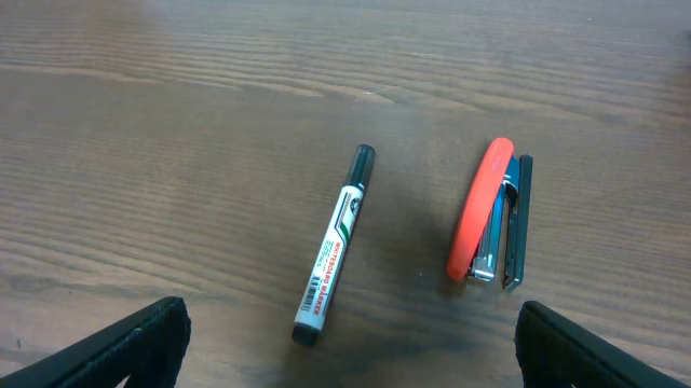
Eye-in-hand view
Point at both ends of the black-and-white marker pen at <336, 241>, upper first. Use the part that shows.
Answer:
<368, 145> and <301, 344>
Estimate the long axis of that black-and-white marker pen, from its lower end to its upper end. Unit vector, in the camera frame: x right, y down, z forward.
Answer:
x=0.28, y=-0.81, z=0.52
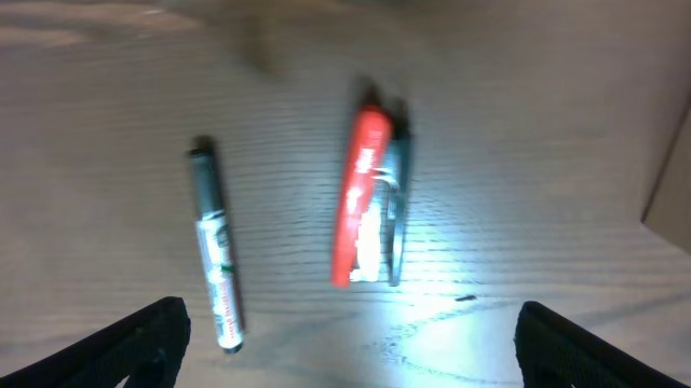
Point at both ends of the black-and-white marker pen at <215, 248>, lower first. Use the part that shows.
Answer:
<230, 353> and <202, 148>
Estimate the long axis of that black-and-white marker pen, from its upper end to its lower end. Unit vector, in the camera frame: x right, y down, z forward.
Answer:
x=0.00, y=0.94, z=0.33
